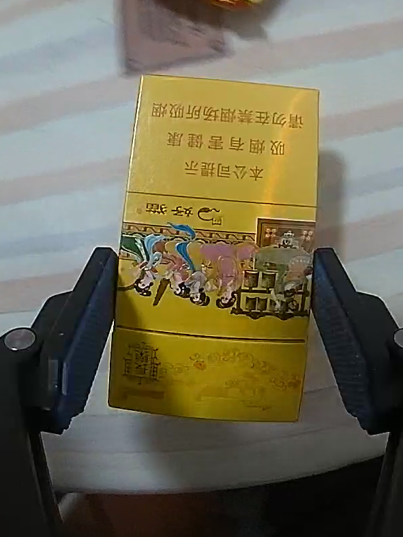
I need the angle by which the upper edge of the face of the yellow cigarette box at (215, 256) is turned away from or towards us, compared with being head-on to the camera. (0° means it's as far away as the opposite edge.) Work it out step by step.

Normal (right, down, forward): [-0.04, 0.09, -1.00]
Result: 4 degrees towards

